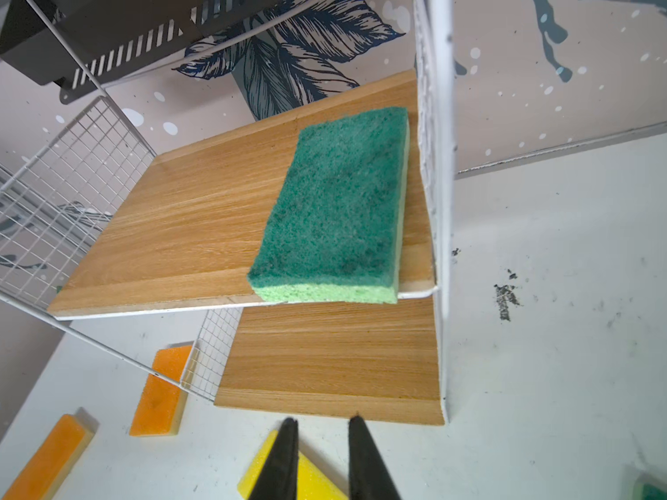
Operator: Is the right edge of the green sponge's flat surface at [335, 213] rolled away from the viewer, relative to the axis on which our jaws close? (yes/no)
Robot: no
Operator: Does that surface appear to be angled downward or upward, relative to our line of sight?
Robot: upward
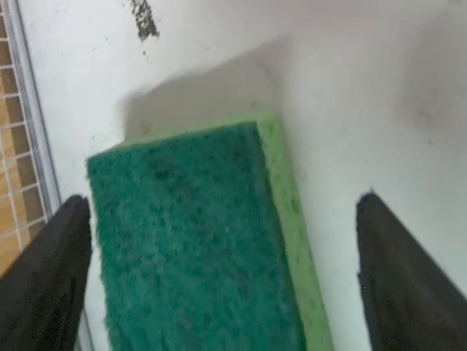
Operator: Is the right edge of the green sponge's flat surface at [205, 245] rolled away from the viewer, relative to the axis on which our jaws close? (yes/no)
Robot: no
